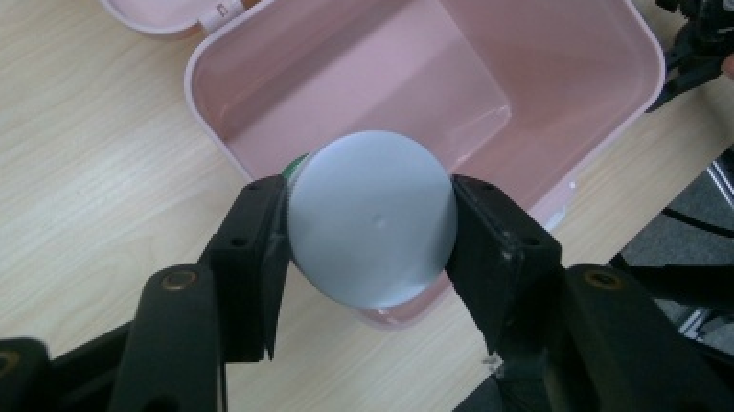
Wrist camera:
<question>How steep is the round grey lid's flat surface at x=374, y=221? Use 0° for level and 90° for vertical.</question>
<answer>9°</answer>
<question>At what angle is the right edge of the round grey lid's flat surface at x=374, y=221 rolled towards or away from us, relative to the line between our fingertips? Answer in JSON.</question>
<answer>{"direction": "away", "degrees": 3}</answer>
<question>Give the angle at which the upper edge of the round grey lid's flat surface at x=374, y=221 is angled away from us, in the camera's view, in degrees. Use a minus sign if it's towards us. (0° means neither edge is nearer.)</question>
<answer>-2</answer>
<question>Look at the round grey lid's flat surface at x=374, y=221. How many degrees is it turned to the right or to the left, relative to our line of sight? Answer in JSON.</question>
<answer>{"direction": "right", "degrees": 10}</answer>
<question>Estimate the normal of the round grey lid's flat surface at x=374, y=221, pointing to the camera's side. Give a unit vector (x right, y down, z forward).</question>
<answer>[0.15, 0.00, -0.99]</answer>
